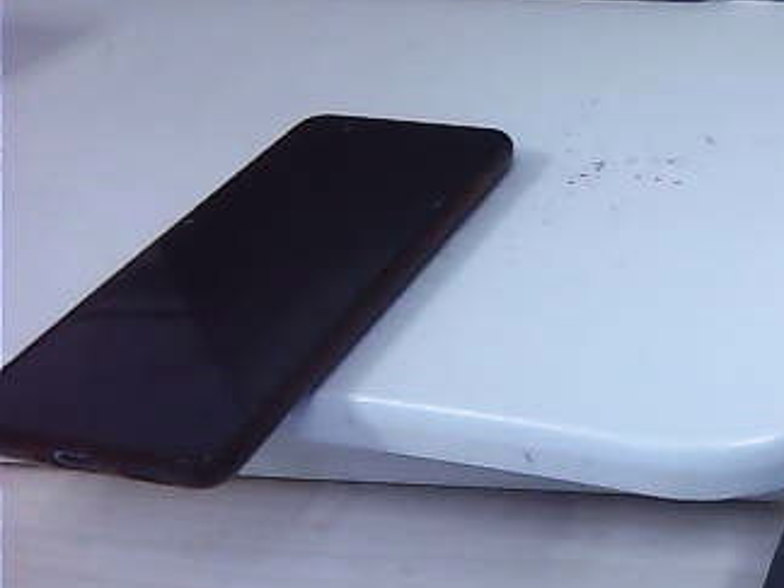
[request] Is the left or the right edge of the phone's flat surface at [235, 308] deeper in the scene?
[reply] left
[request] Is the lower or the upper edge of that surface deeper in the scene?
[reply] upper
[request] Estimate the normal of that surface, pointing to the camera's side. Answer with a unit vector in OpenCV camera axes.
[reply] (-0.24, -0.81, -0.53)
